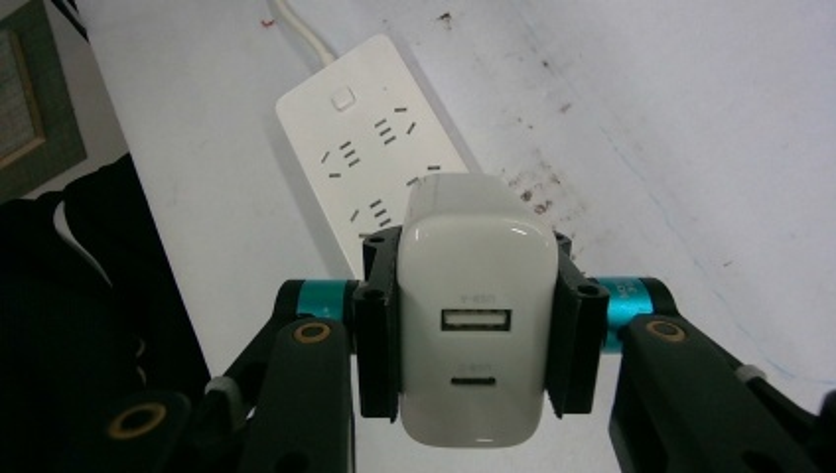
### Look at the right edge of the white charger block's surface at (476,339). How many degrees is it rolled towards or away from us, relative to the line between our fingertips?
towards us by 1 degree

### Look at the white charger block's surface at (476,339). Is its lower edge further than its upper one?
yes

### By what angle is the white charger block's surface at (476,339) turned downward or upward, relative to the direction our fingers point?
upward by 2 degrees

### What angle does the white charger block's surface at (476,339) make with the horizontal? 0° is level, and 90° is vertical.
27 degrees

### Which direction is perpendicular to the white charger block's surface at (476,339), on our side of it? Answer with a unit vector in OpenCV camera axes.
x=-0.02, y=0.27, z=-0.96

